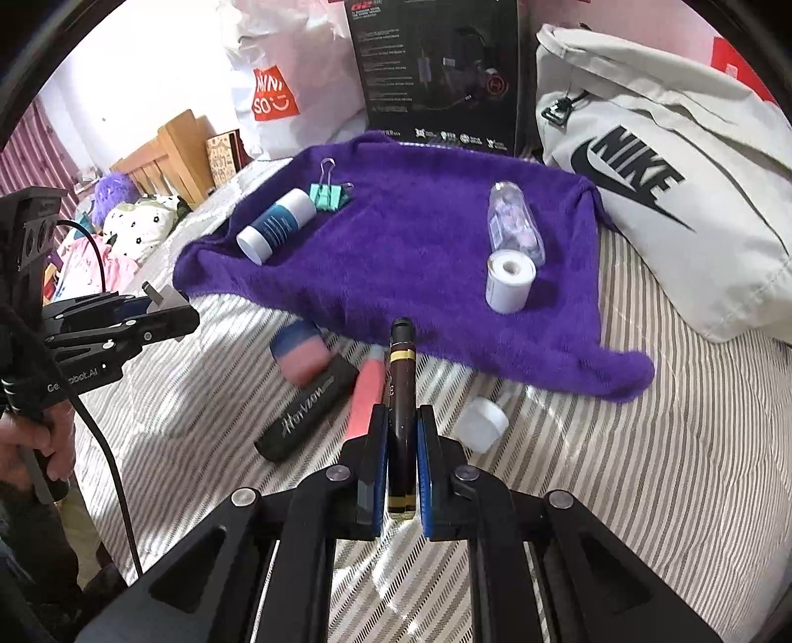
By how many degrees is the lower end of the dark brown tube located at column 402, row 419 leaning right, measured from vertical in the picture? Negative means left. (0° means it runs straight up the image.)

-1

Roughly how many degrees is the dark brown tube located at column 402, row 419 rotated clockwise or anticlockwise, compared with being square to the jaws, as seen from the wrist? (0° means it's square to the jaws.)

clockwise by 1°

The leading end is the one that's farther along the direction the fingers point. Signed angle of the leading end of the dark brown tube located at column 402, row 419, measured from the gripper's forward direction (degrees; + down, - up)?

-47

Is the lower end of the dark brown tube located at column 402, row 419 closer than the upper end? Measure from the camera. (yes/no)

yes

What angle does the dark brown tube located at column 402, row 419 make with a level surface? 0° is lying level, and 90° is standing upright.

3°

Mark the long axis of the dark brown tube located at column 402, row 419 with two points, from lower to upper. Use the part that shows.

column 401, row 519 and column 403, row 318

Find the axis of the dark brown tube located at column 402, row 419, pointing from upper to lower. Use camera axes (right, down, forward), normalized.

[-0.02, 0.86, -0.52]

